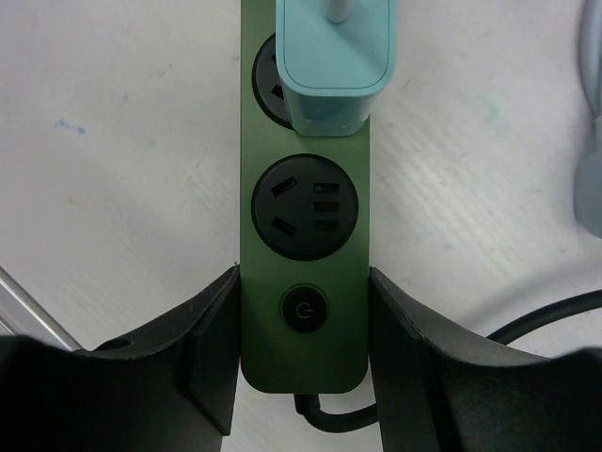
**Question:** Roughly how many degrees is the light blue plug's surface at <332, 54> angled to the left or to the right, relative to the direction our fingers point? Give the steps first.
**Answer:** Normal (right, down, forward): (-0.04, 0.07, -1.00)
Fingers: (0.01, -0.76, 0.65)
Result: 1° left

